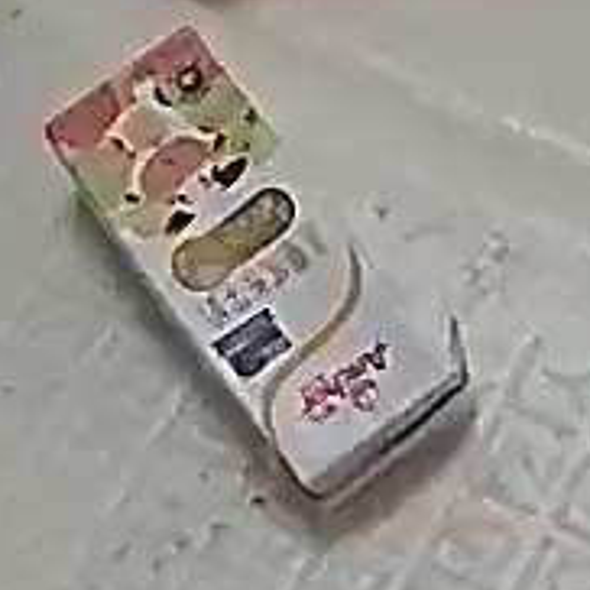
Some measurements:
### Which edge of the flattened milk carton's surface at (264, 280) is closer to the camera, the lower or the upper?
The lower edge

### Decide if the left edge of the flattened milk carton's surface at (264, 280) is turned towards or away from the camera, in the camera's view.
Away from the camera

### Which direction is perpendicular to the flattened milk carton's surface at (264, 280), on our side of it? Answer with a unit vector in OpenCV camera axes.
(-0.19, -0.27, -0.94)

